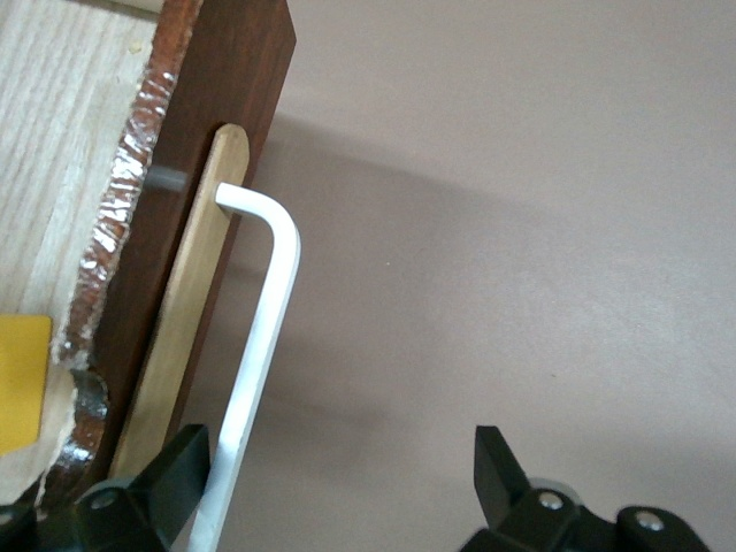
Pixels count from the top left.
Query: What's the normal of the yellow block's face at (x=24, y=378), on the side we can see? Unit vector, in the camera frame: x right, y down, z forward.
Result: x=0.85, y=0.02, z=-0.53
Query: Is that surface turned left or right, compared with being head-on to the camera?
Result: right
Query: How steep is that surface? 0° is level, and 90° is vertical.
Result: 62°
